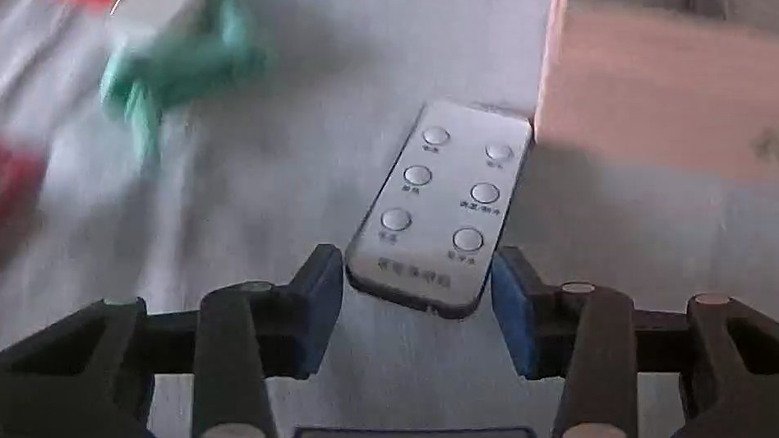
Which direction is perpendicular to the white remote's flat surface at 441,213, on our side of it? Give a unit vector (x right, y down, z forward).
x=-0.06, y=-0.53, z=-0.84
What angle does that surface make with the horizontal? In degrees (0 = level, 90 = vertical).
3°
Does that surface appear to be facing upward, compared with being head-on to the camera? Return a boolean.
True
